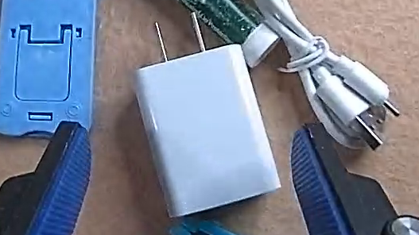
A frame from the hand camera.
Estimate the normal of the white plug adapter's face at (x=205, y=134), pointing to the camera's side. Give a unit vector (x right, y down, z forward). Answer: (0.03, -0.15, -0.99)
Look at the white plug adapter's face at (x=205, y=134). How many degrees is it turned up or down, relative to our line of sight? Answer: 7° up.
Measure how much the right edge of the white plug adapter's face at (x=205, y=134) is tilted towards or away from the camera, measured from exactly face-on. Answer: 1° away from the camera.
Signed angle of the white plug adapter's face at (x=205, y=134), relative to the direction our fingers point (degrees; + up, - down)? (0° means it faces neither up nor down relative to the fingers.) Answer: 36
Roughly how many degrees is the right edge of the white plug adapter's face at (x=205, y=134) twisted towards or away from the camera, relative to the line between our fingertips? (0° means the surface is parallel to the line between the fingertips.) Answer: 1° towards the camera.
